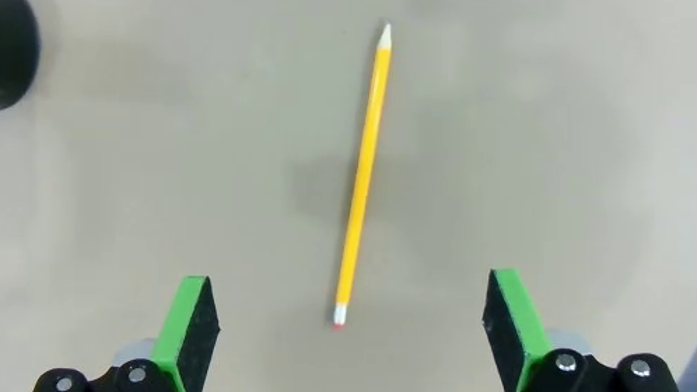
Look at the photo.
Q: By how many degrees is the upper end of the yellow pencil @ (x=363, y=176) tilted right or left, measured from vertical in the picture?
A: 10° right
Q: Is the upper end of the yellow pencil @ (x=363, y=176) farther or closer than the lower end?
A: Closer
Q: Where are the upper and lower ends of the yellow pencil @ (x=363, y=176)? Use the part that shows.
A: (x=388, y=24) and (x=337, y=328)
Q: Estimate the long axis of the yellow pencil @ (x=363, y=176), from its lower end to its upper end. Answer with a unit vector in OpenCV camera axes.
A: x=0.15, y=-0.95, z=-0.29
